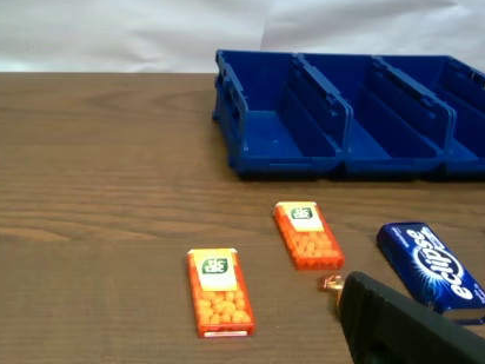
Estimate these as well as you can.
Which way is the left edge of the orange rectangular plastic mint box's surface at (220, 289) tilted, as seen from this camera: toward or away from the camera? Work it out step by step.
Normal (right, down, forward): (0.15, -0.76, -0.64)
Result: Toward the camera.
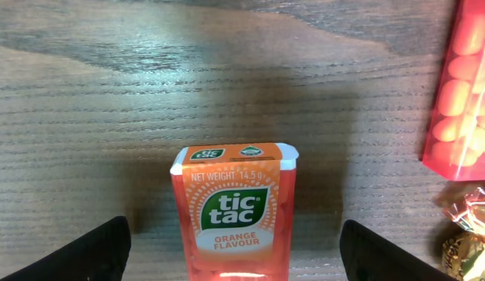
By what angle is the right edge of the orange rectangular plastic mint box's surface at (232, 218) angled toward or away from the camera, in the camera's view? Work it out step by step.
Normal (right, down, forward): (0.05, 0.33, -0.94)
Result: Away from the camera by 1 degree.
